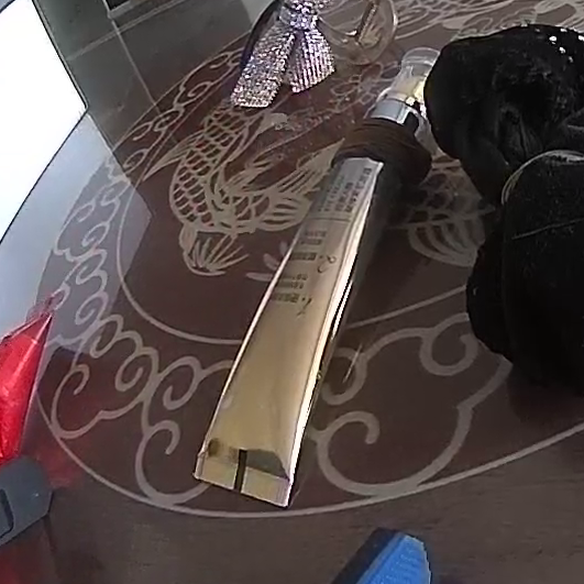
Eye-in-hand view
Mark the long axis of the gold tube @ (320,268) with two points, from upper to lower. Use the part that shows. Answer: (439,57) and (231,492)
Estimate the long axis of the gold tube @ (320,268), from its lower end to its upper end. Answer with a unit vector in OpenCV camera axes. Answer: (0.42, -0.84, 0.34)
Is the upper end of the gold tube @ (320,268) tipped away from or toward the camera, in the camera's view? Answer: Away
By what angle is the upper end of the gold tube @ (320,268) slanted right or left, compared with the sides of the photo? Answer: 26 deg right
